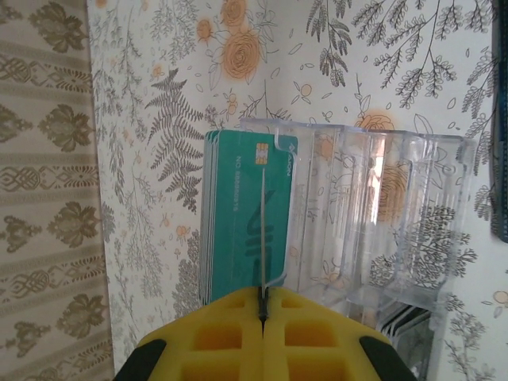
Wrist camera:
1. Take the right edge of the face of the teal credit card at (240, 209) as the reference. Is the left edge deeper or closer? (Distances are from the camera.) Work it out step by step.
Normal (right, down, forward): [0.61, 0.14, -0.78]
Result: Closer.
